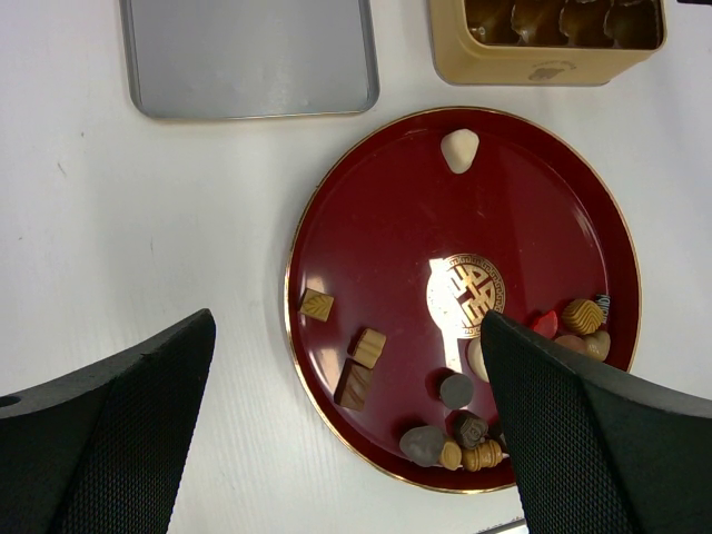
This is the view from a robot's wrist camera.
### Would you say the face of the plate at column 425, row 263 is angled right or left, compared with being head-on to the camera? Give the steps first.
Normal (right, down, forward): x=0.21, y=-0.06, z=-0.98
Result: Right

